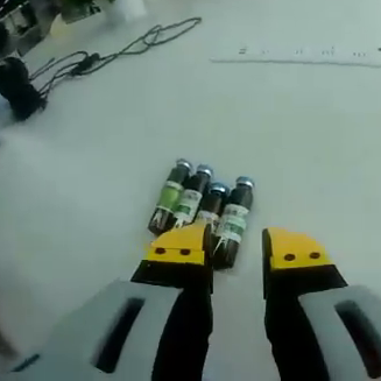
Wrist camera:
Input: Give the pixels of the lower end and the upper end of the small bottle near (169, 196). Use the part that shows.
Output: (154, 233) and (185, 160)
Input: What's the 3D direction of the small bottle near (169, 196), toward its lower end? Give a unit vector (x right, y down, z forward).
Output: [-0.34, 0.86, -0.38]
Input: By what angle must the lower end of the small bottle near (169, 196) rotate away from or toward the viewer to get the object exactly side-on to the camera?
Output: Turn it away from the viewer by 20 degrees.
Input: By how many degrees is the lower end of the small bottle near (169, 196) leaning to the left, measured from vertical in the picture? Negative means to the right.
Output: 23
